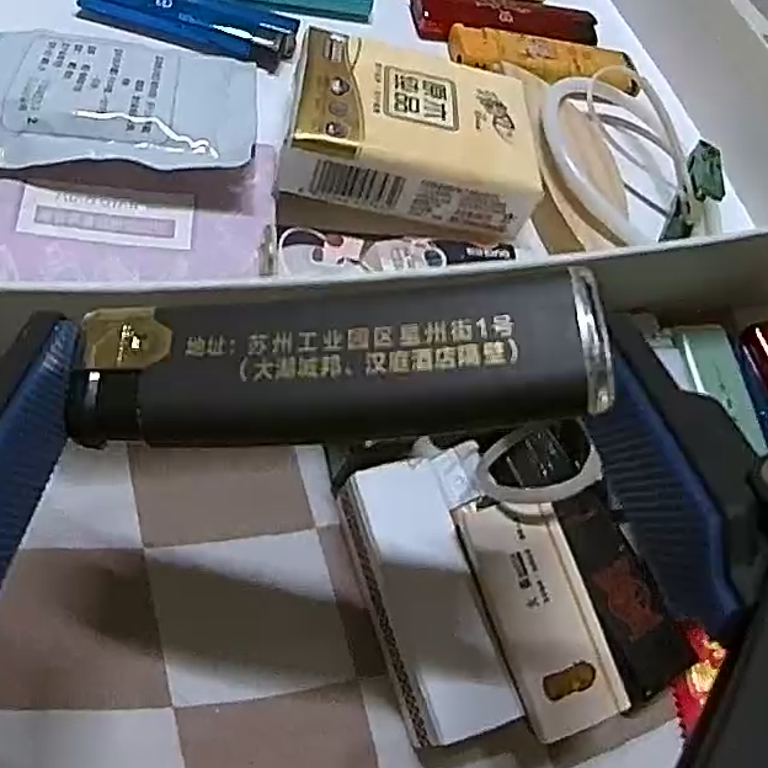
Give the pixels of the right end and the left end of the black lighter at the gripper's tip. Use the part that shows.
<606, 330> and <66, 386>

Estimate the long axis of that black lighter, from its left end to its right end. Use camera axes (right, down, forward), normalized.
(0.99, -0.11, -0.01)

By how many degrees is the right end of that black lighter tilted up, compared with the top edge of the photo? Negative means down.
6

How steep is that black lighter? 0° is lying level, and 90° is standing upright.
17 degrees

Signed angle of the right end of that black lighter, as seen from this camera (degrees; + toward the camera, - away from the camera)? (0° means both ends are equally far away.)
5

